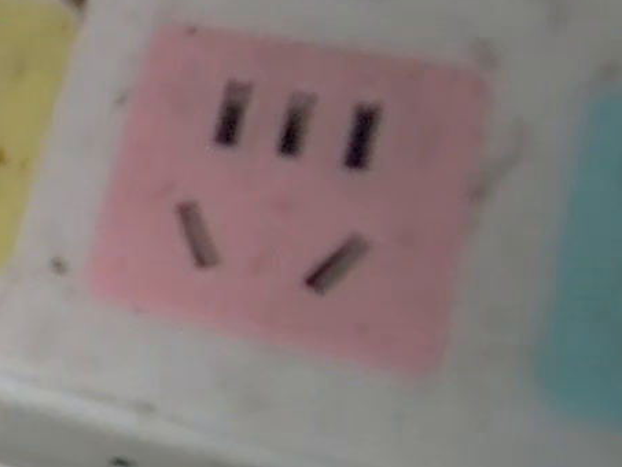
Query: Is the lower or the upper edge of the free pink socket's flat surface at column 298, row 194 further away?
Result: the upper edge
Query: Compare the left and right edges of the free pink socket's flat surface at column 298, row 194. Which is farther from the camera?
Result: the right edge
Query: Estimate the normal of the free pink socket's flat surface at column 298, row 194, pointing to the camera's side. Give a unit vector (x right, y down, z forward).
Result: [0.34, -0.42, -0.84]
